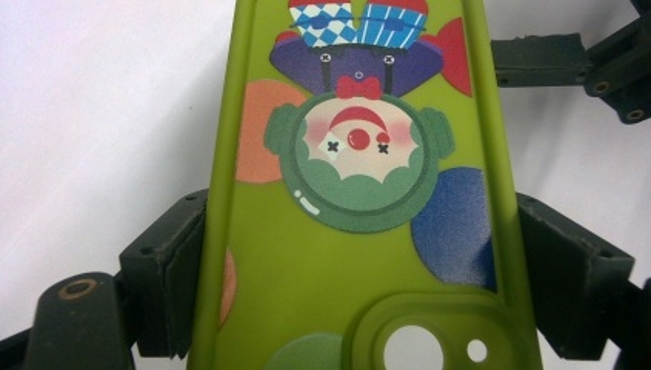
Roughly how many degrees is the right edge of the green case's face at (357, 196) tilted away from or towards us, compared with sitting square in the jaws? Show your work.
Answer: Normal (right, down, forward): (-0.01, -0.26, -0.97)
Line between the fingertips: (1.00, 0.00, 0.00)
Result: towards us by 1 degree
